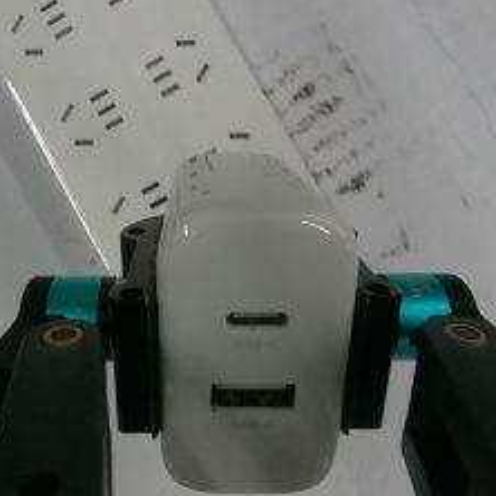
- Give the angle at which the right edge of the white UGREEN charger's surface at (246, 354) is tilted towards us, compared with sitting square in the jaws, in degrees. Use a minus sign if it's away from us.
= 1
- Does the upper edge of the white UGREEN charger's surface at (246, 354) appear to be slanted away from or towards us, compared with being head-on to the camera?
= towards
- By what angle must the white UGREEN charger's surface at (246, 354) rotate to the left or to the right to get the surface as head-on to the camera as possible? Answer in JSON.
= {"turn": "left", "degrees": 6}
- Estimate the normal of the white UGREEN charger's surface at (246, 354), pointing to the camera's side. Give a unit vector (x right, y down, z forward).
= [0.11, 0.31, -0.94]
